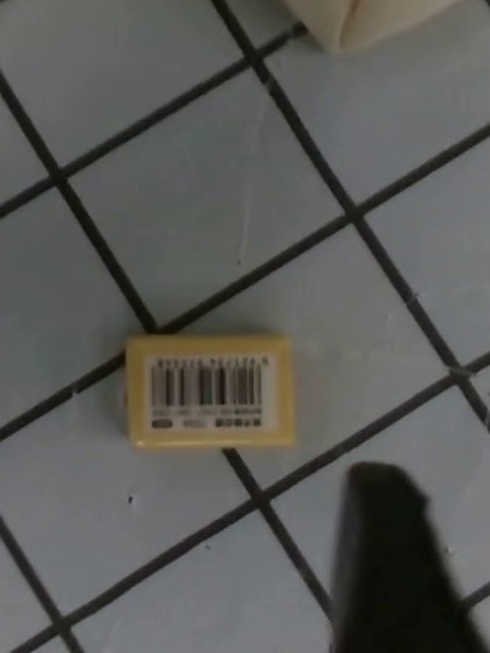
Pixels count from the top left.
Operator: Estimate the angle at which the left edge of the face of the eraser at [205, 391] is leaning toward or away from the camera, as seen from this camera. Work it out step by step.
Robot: Normal (right, down, forward): [0.12, 0.03, -0.99]
Result: Toward by 4°
